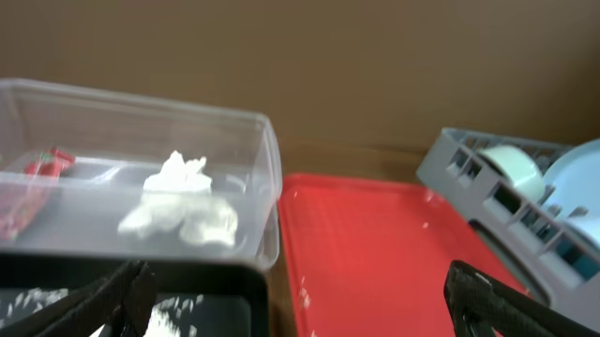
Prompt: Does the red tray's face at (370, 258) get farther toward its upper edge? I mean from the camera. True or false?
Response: True

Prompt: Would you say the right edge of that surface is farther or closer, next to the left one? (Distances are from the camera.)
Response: Farther

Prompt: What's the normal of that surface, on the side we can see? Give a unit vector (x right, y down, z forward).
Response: x=0.22, y=-0.82, z=-0.53

